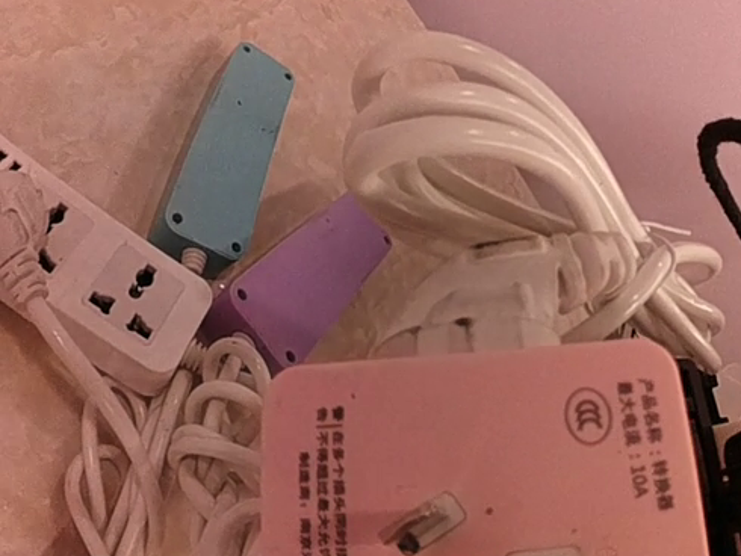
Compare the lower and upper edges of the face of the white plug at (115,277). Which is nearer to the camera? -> the lower edge
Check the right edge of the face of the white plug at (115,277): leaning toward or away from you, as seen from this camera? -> away from me
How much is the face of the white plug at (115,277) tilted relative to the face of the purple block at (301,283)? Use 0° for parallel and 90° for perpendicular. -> 10 degrees
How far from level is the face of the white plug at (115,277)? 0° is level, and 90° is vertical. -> 7 degrees
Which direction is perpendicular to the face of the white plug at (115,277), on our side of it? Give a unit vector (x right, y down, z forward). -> (0.58, -0.45, -0.68)
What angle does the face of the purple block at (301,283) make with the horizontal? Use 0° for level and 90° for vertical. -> 3 degrees
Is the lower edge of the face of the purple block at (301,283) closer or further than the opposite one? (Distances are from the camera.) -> closer
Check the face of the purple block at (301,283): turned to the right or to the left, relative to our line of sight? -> to the right
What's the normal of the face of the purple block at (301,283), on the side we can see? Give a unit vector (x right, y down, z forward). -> (0.67, -0.31, -0.67)
